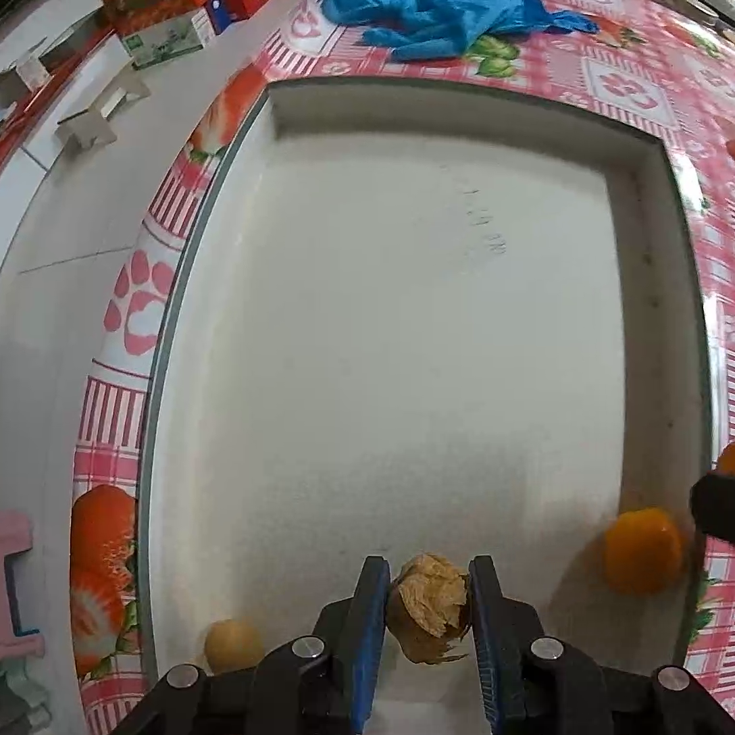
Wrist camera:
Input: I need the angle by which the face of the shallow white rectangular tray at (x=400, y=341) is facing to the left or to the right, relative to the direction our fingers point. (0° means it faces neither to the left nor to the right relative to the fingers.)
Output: 3 degrees right.
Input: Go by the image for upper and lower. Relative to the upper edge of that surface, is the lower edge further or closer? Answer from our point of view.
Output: Closer.
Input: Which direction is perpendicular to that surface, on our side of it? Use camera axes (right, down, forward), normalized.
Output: (-0.09, -0.27, -0.96)
